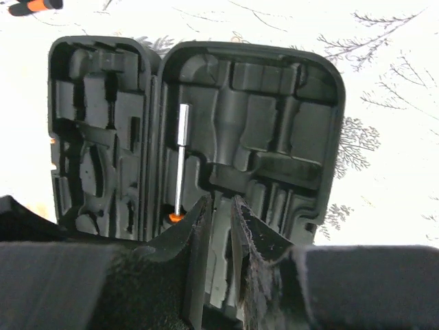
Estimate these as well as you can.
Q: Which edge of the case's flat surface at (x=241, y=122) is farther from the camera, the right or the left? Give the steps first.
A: Normal (right, down, forward): [-0.51, 0.13, -0.85]
Result: left
